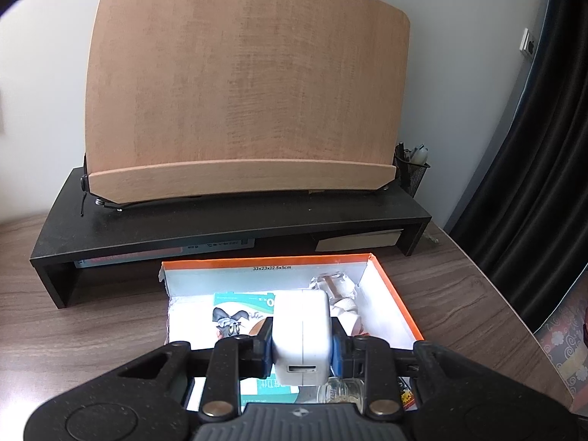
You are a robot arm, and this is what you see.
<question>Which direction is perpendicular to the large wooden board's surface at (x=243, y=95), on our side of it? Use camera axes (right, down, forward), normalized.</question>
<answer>[0.39, 0.36, -0.85]</answer>
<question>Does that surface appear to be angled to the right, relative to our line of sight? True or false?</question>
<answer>True.</answer>
